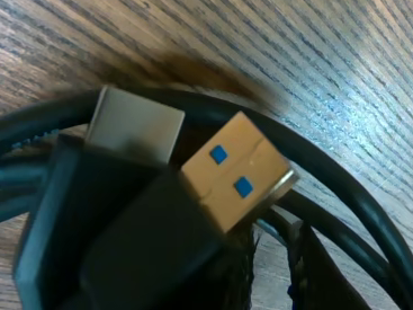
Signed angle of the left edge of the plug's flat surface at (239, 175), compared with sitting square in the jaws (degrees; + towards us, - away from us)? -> -5
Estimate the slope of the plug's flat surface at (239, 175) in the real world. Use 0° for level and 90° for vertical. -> 51 deg
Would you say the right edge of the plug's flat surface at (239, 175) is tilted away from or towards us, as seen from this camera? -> towards
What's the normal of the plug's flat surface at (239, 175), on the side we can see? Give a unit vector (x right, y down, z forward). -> (-0.27, -0.08, -0.96)
